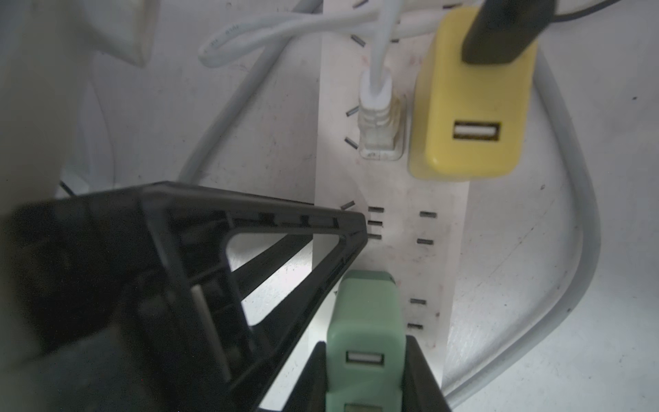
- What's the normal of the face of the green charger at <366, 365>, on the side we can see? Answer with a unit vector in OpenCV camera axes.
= [-0.09, 0.05, -0.99]
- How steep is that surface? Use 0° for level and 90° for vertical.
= 4°.
